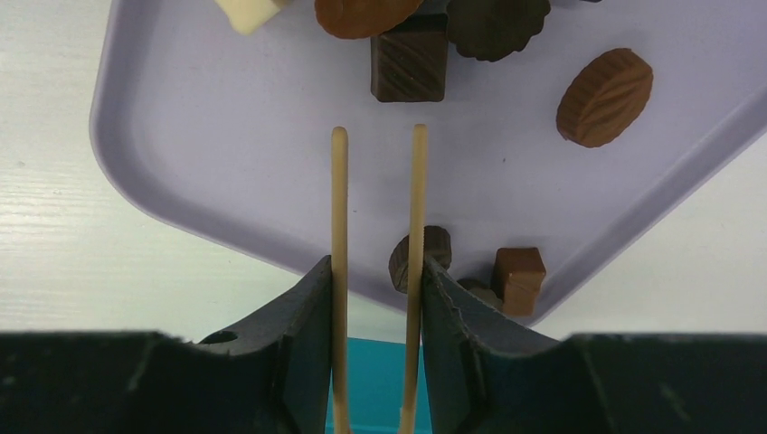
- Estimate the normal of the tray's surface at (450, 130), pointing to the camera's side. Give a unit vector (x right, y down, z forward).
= [0.05, 0.57, -0.82]
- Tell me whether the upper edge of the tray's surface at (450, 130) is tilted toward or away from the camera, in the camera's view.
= toward
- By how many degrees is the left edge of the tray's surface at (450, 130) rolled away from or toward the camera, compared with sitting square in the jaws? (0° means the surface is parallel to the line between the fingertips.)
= 3° toward
